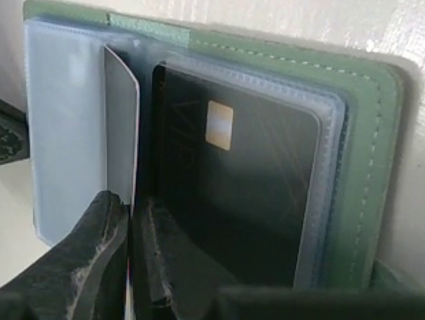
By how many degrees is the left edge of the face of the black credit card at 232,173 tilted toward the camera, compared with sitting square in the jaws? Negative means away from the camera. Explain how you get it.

Normal (right, down, forward): [-0.70, 0.21, -0.68]
Line between the fingertips: [0.99, 0.00, 0.13]
Result: -52

